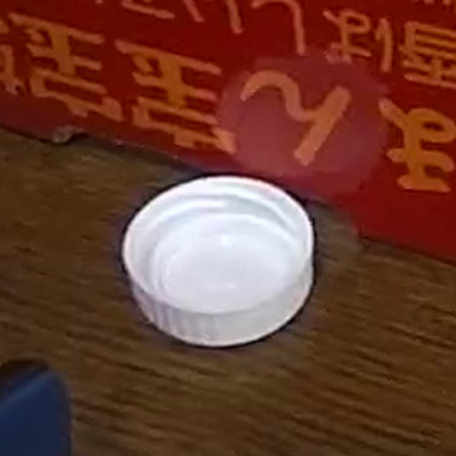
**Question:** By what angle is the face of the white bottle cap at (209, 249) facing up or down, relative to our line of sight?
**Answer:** Up by 42°

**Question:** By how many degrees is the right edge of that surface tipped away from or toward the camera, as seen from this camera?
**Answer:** Toward by 10°

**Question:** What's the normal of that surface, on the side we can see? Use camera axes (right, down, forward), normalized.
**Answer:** x=-0.11, y=-0.67, z=-0.73

